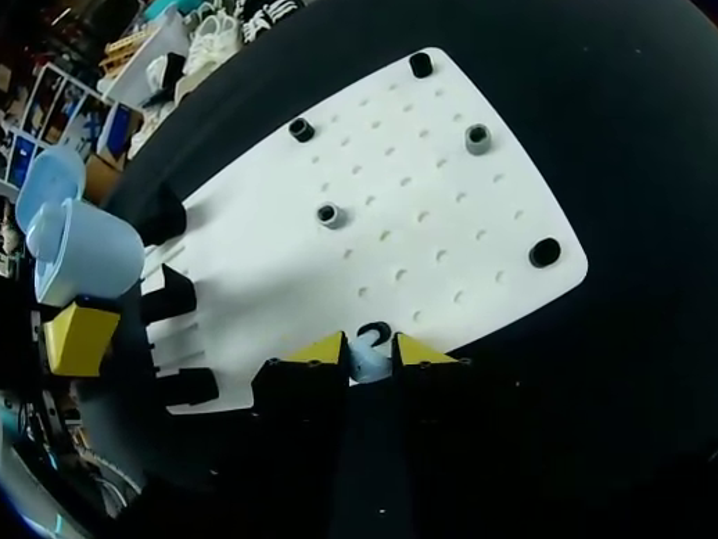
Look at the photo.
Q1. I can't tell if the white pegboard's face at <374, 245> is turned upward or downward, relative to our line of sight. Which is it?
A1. Upward.

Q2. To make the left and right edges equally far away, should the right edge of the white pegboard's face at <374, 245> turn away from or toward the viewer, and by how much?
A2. Turn it away from the viewer by 19°.

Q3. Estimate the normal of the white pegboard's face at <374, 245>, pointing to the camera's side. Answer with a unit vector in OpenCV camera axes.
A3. x=-0.37, y=-0.11, z=-0.92

